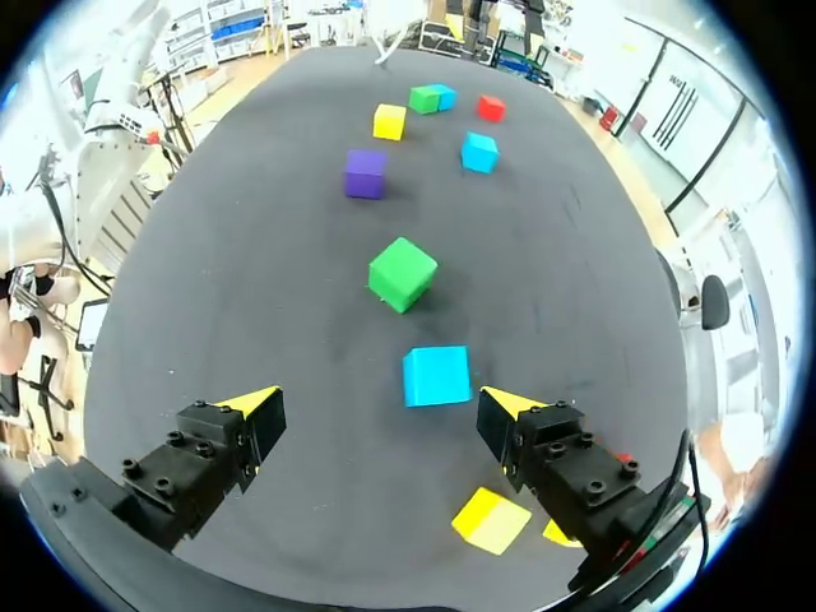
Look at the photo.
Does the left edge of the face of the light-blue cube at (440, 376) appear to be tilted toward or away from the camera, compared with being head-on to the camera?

toward

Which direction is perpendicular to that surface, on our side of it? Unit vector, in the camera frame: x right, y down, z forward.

(0.15, -0.38, -0.91)

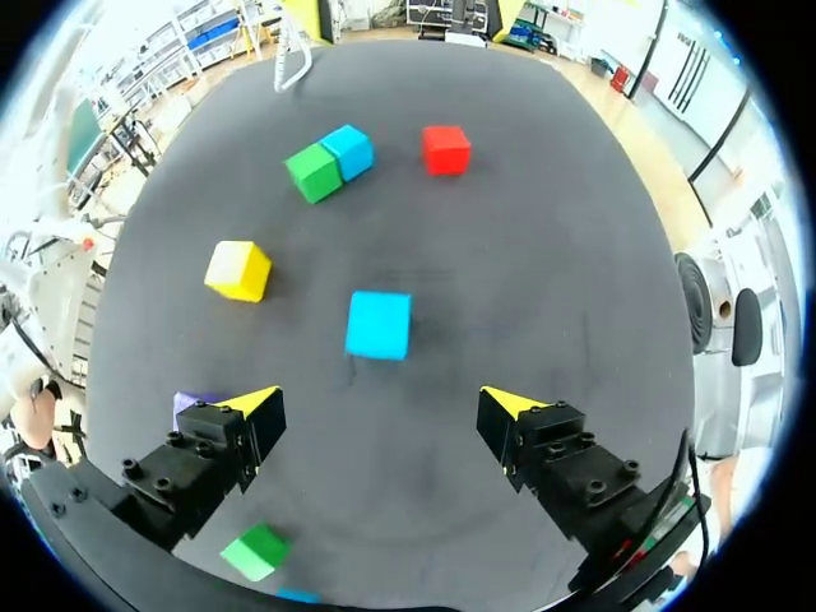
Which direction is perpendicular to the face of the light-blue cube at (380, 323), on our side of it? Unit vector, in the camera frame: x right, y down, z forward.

(0.02, -0.26, -0.96)

